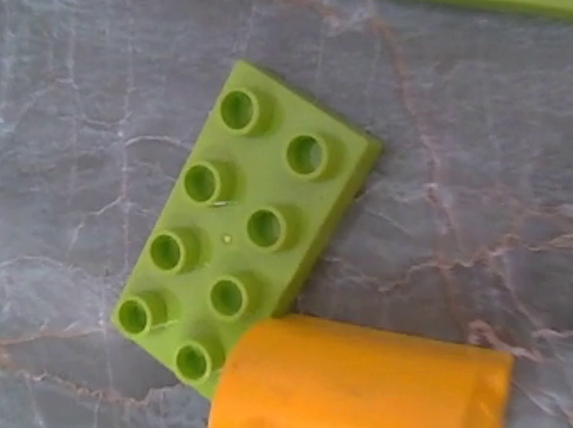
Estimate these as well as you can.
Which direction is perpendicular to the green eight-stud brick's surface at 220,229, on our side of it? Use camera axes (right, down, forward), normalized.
(-0.43, 0.04, -0.90)

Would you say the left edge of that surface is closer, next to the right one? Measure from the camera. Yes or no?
no

